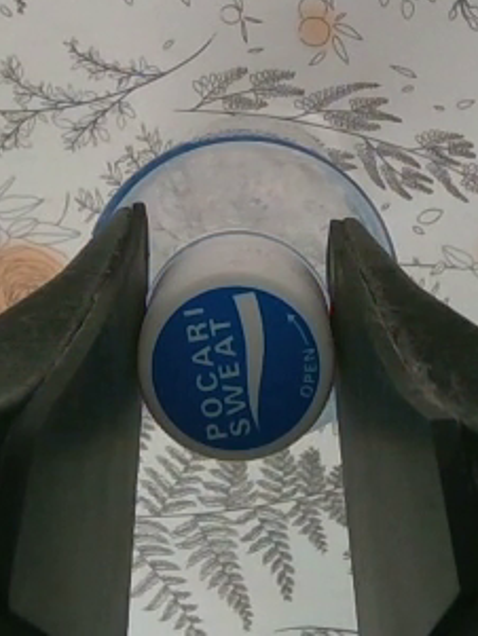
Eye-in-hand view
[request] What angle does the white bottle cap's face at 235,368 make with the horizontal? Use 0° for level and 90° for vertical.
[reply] 4°
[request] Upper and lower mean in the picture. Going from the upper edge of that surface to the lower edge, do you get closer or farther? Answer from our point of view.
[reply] farther
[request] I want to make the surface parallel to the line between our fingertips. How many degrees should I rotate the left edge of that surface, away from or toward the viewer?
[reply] turn it 2° away from the viewer
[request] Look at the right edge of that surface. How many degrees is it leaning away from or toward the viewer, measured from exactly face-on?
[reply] 0°
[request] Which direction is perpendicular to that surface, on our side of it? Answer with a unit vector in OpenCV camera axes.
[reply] (0.01, 0.20, -0.98)
